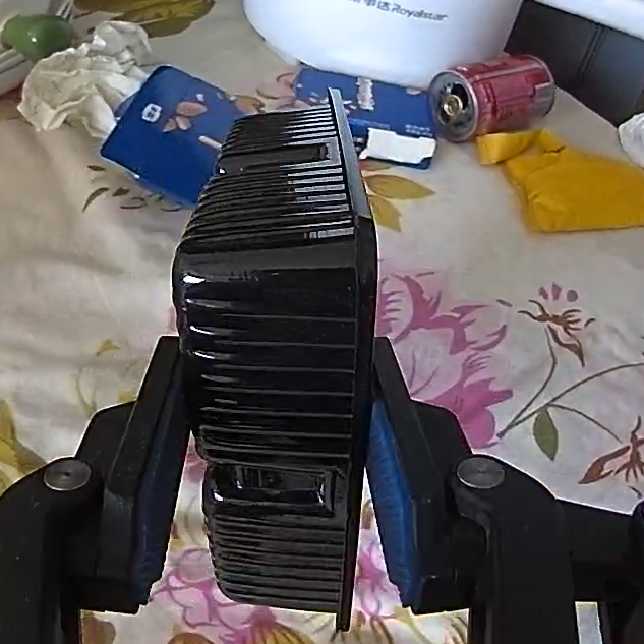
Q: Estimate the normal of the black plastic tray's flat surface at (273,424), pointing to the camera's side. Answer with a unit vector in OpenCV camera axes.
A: [-0.14, 0.50, -0.86]
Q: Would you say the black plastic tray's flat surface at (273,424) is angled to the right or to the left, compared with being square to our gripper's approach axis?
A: left
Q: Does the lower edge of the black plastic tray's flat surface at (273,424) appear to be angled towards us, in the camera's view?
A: no
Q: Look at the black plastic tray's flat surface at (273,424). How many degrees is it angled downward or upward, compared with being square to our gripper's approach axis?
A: 4 degrees down
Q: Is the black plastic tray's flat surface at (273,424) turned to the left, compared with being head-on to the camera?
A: yes
